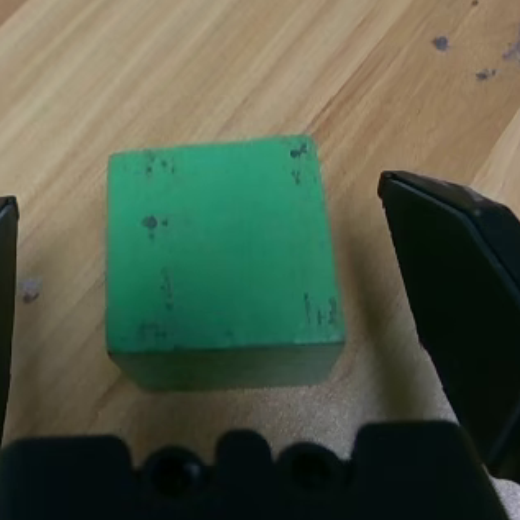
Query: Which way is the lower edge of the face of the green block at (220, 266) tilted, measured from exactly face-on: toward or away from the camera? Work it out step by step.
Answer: Normal (right, down, forward): x=0.03, y=-0.34, z=-0.94
Result: toward the camera
